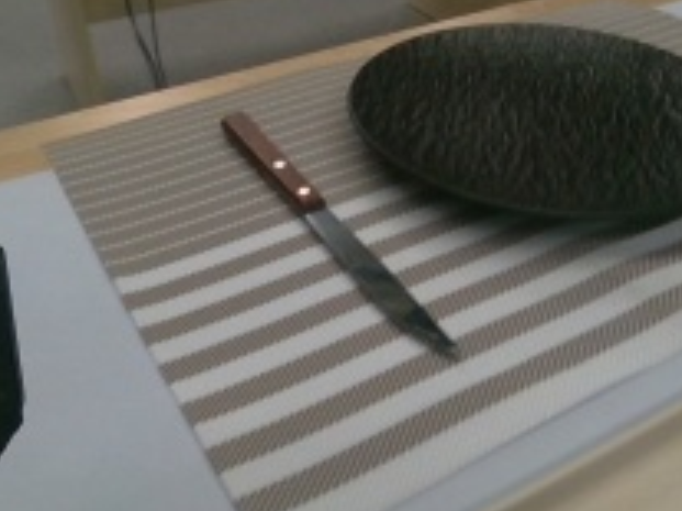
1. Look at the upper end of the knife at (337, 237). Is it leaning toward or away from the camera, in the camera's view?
away
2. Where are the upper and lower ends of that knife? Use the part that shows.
(228, 114) and (448, 361)
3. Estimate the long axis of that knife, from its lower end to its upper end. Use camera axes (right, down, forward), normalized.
[-0.51, -0.59, 0.63]
